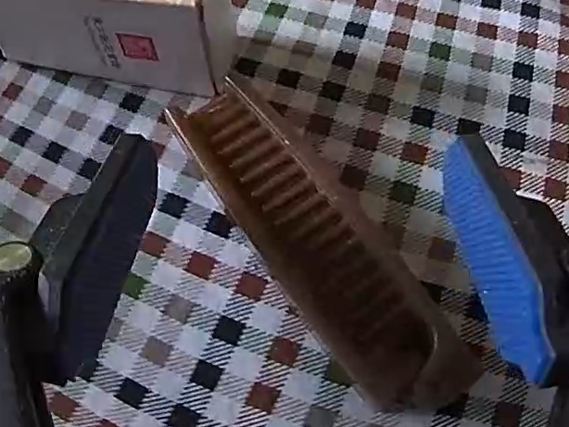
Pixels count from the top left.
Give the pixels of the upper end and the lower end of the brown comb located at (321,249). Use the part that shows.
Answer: (203,84) and (447,404)
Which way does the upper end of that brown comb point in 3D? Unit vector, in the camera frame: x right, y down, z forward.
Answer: x=-0.54, y=-0.77, z=0.35
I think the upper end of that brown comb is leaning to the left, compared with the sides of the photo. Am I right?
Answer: yes
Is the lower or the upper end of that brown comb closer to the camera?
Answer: the lower end
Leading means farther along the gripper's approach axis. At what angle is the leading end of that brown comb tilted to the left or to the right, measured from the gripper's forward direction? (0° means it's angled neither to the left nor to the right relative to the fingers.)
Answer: 37 degrees to the left
